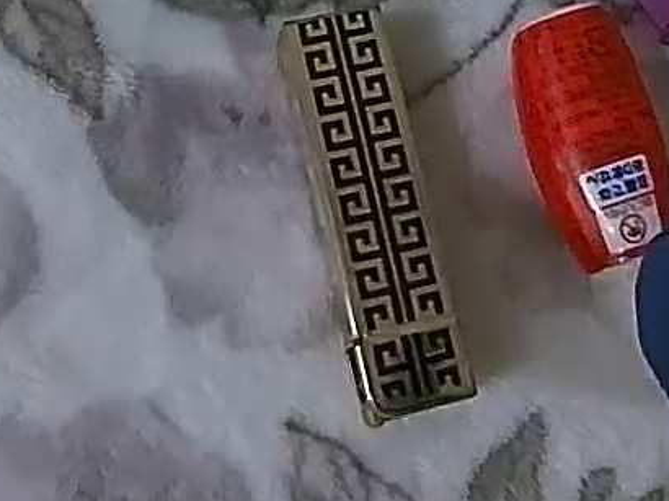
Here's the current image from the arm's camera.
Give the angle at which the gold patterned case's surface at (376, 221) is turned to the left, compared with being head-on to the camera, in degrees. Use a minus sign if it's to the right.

-10

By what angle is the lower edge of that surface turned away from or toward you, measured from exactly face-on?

Toward by 10 degrees.

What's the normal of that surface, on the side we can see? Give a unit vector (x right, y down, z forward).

x=0.13, y=-0.14, z=-0.98

